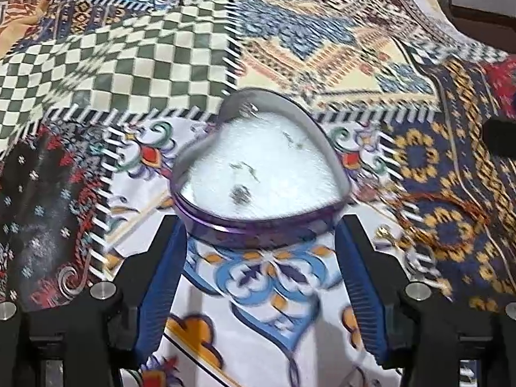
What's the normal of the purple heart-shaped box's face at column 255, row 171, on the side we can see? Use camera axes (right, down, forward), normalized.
[0.10, -0.54, -0.83]
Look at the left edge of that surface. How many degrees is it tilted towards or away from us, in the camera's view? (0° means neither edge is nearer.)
7 deg towards
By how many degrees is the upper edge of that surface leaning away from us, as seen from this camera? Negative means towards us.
37
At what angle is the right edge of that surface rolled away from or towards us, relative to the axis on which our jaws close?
5 deg away
